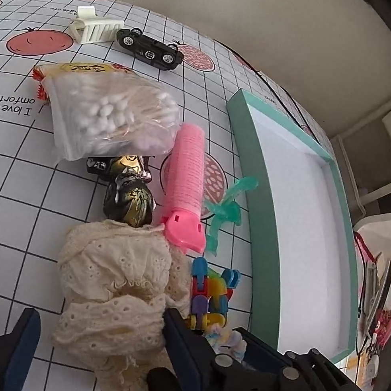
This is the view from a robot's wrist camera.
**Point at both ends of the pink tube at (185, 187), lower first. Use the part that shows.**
(177, 252) and (189, 123)

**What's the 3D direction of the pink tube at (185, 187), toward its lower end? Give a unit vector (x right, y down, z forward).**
[-0.07, 0.82, -0.56]

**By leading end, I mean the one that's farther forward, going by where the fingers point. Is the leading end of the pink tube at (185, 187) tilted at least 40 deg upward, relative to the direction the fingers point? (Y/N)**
Y

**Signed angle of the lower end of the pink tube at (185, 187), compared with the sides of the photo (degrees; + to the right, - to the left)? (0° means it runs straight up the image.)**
-5

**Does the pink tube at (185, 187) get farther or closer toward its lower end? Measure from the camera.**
closer

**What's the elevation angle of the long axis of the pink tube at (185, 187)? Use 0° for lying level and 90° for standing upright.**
3 deg

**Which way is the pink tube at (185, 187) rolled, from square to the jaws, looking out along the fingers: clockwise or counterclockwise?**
clockwise

